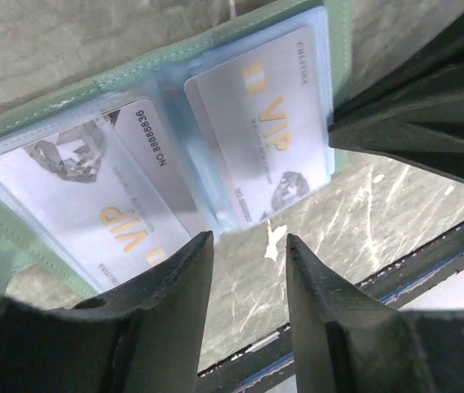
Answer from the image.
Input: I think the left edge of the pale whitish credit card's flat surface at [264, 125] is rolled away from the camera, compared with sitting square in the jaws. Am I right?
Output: Nope.
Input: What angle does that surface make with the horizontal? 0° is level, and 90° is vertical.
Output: 2°.
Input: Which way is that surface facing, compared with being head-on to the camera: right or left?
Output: Right.
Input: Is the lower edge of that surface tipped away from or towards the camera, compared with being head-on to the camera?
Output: Away from the camera.
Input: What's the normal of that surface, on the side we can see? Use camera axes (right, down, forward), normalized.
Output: x=0.41, y=0.58, z=-0.71
